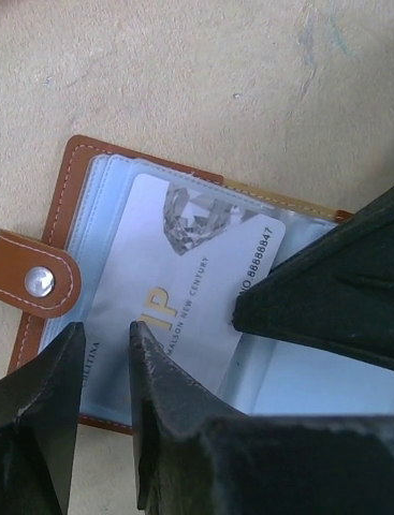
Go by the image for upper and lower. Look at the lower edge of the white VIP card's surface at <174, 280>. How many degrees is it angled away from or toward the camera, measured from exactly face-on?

Away by 6°.

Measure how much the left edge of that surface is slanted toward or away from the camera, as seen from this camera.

Toward by 7°.

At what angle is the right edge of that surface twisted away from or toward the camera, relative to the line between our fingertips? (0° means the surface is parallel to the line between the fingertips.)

0°.

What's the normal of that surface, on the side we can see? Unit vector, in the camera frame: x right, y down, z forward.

(0.17, 0.05, -0.98)

